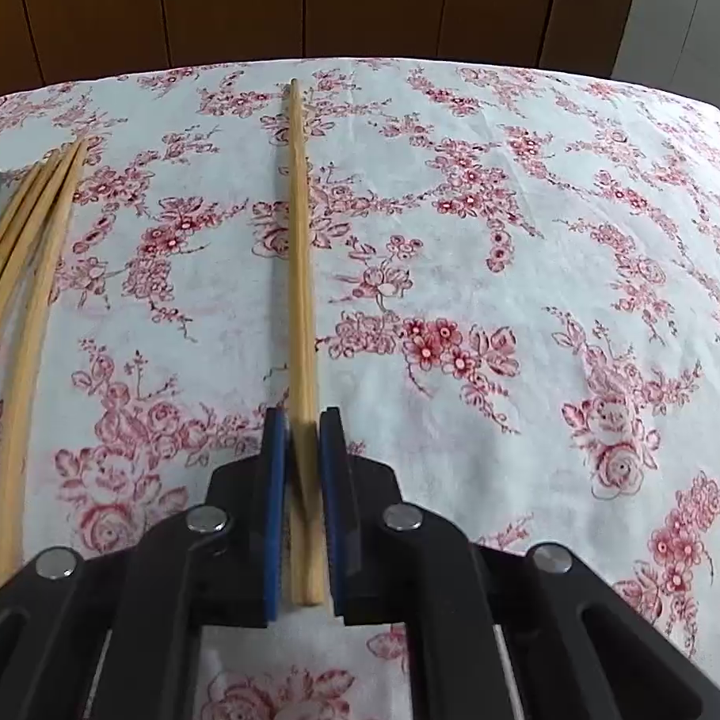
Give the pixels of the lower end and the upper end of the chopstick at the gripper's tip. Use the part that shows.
(308, 604) and (296, 79)
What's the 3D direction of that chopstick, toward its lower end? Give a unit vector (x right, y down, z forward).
(0.09, 0.83, -0.56)
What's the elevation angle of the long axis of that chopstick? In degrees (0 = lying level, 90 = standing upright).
0 degrees
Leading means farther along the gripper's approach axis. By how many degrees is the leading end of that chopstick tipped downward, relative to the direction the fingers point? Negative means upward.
-35
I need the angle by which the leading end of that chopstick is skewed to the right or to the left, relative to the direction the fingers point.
Left by 1 degree
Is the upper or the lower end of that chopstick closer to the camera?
Lower
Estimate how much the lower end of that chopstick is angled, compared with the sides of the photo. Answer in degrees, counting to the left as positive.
-1
